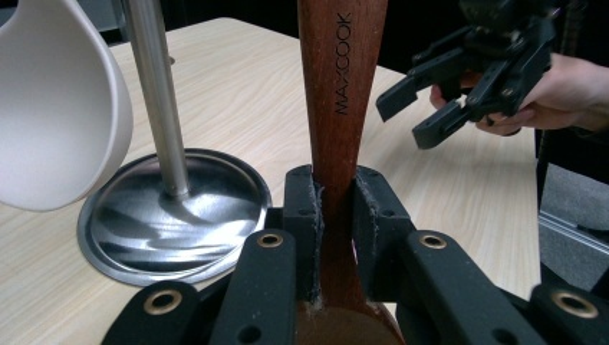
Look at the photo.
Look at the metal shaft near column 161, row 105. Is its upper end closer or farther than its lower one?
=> closer
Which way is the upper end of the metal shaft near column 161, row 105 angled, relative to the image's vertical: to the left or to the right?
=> to the left
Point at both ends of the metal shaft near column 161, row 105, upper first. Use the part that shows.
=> column 141, row 0 and column 178, row 195
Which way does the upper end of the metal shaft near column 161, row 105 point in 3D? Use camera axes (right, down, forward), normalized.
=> (0.13, -0.75, -0.65)
